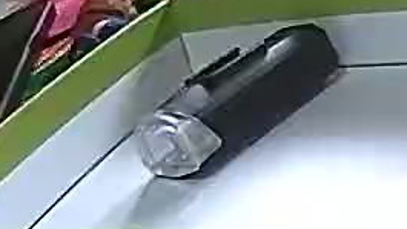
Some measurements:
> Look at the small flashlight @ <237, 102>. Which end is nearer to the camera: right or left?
The left end.
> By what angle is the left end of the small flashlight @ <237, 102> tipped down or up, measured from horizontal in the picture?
36 degrees down.
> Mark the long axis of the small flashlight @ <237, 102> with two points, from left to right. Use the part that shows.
<147, 171> and <329, 38>
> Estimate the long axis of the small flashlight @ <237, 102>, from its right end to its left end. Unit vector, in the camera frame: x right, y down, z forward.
x=-0.71, y=0.50, z=-0.49
